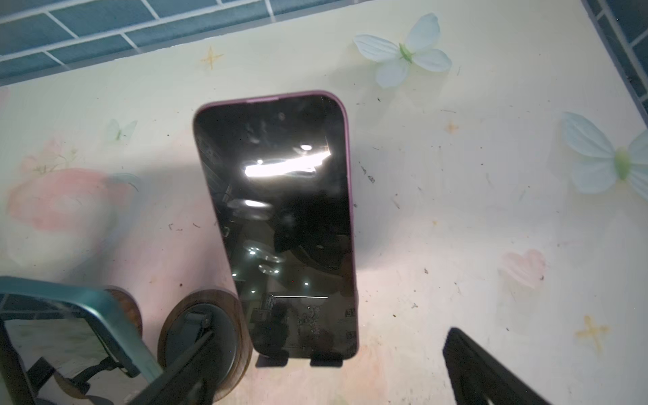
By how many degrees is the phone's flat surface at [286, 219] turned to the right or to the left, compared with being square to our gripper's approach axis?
To the left by 5°

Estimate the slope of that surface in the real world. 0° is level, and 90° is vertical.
36°

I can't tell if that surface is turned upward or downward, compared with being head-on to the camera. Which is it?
Downward

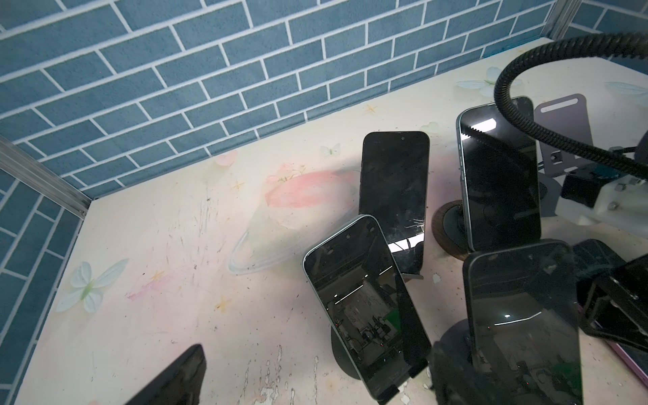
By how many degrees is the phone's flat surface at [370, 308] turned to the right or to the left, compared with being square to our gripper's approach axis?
To the right by 16°

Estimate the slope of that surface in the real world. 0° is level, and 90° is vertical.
48°

